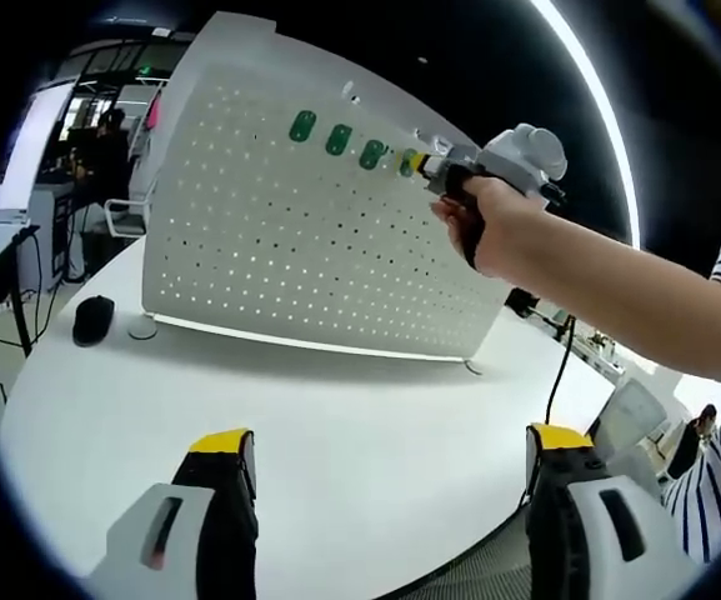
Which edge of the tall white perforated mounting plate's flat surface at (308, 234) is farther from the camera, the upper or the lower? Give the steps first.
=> Normal (right, down, forward): (0.34, 0.44, -0.83)
Result: The lower edge.
